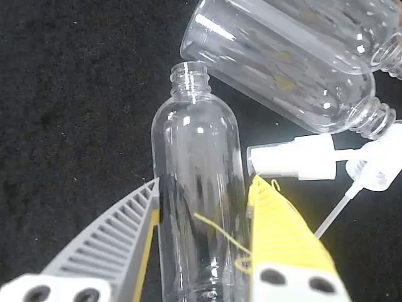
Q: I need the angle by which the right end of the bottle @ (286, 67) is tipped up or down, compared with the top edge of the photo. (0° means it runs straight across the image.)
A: 33° down.
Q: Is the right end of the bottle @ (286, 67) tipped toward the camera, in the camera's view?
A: No.
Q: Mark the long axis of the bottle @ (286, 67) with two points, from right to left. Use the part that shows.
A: (384, 132) and (196, 8)
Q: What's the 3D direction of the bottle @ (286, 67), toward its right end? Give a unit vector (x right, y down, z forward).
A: x=0.85, y=0.51, z=0.12
